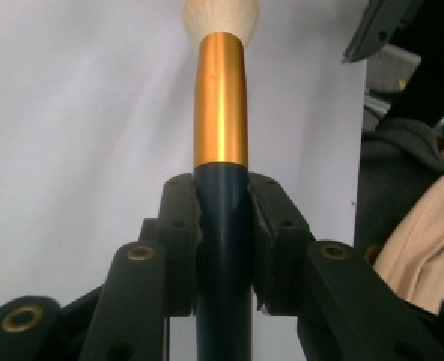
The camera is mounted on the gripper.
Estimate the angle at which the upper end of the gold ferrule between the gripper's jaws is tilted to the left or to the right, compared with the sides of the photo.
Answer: To the right by 1 degree.
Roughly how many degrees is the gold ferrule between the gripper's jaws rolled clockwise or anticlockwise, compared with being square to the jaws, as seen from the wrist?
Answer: Clockwise by 3 degrees.
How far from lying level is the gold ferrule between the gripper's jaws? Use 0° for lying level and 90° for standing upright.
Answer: 10 degrees.
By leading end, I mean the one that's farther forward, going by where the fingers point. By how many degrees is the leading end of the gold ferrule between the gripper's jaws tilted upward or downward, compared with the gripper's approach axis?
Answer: Upward by 54 degrees.
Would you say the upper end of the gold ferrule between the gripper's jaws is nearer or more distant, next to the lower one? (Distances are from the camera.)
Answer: More distant.
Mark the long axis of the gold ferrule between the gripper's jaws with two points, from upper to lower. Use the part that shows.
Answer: (221, 32) and (219, 166)
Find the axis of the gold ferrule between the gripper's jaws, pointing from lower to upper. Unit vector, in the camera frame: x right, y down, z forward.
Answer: [0.01, -0.95, 0.32]
